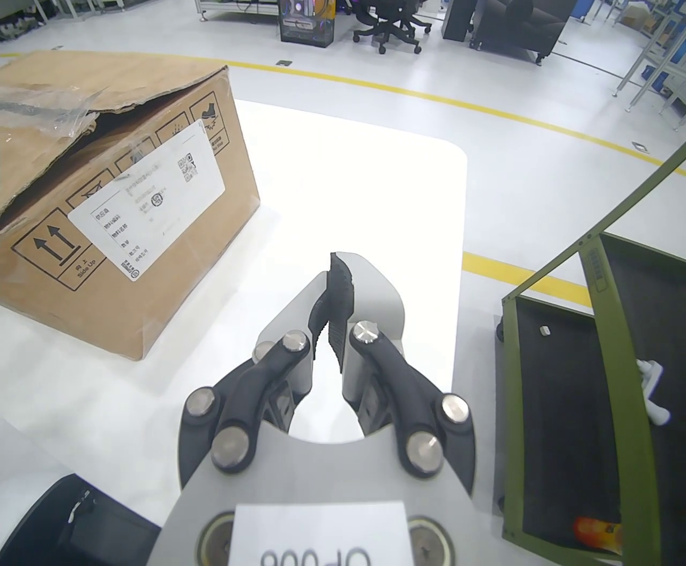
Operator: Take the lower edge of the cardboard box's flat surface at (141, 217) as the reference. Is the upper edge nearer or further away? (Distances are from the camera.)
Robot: Nearer
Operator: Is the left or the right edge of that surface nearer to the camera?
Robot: Left
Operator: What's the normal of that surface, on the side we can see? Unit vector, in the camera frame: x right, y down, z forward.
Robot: x=0.93, y=0.34, z=-0.13
